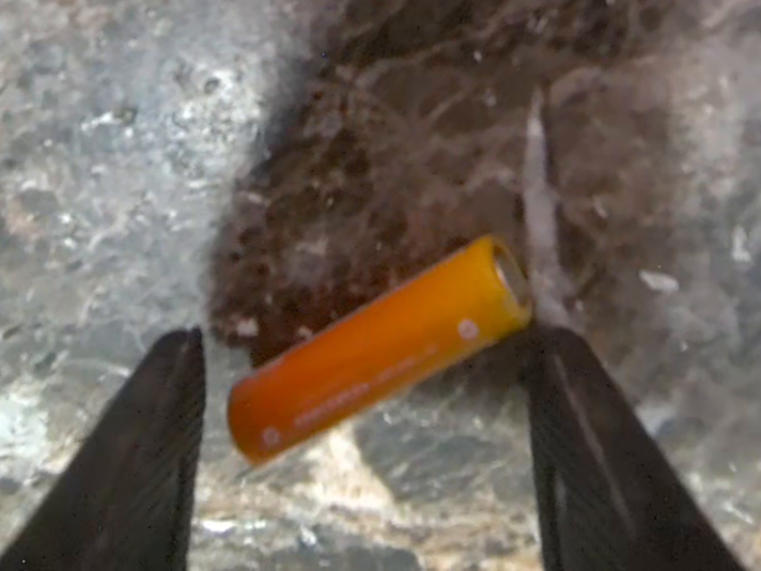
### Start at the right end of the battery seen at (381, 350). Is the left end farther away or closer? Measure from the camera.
farther away

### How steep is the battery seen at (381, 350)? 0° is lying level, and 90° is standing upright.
3 degrees

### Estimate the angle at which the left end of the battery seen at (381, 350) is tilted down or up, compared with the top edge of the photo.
30 degrees down

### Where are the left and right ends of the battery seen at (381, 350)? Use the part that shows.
(231, 436) and (520, 271)

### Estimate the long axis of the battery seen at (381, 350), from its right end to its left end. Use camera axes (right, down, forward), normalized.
x=-0.81, y=0.42, z=0.41

